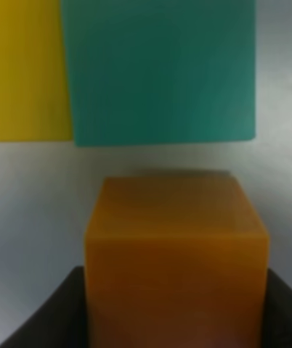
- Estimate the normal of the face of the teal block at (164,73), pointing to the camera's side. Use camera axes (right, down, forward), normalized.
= (-0.13, 0.20, -0.97)
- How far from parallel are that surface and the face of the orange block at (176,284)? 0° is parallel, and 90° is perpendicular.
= 9 degrees
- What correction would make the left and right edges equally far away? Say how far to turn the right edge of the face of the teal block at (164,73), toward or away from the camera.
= turn it away from the camera by 5 degrees
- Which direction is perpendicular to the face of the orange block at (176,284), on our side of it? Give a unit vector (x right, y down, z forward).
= (0.01, 0.27, -0.96)
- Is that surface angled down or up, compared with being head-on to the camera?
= down
